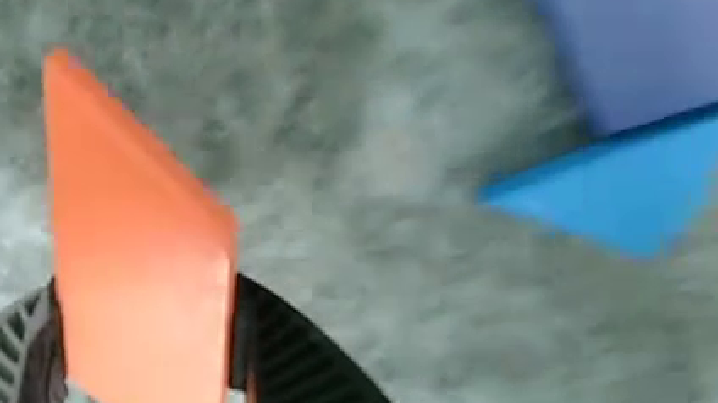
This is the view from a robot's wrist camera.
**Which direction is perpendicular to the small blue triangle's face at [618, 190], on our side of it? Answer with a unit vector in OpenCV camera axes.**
[0.26, 0.44, -0.86]

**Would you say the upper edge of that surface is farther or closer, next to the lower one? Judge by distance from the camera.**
closer

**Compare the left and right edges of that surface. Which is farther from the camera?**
right

